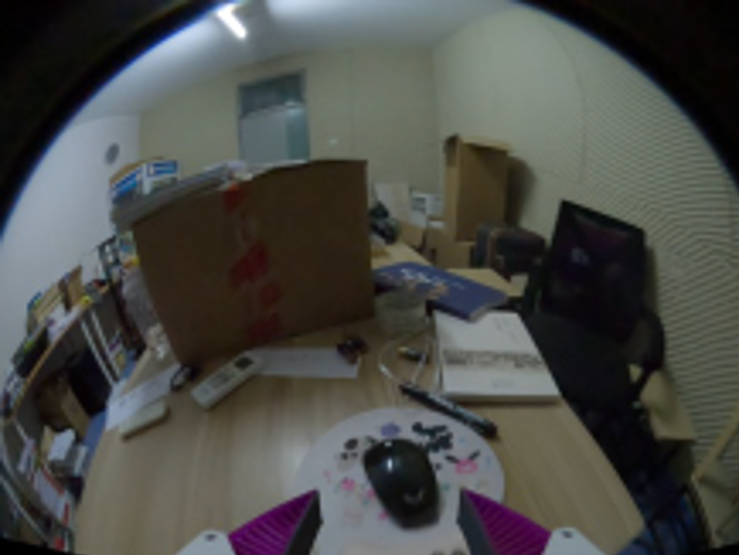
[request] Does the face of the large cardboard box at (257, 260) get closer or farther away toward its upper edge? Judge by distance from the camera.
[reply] closer
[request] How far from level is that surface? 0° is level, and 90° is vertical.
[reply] 89 deg
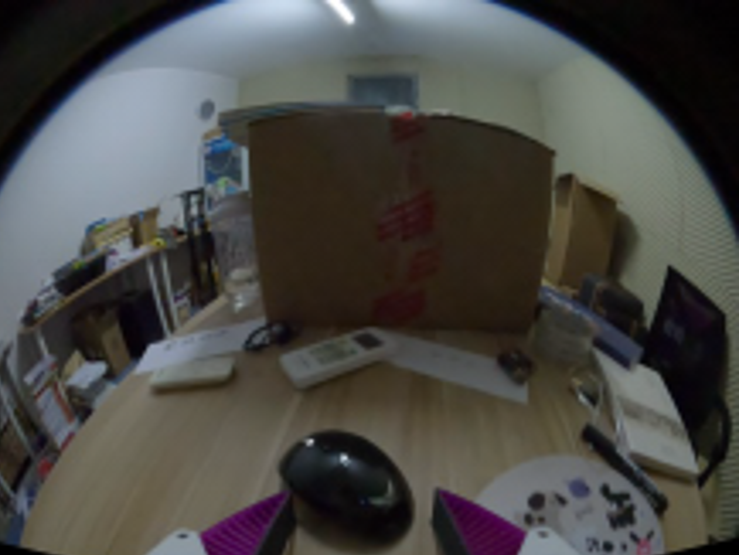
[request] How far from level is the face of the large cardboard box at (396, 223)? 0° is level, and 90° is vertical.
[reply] 90 deg
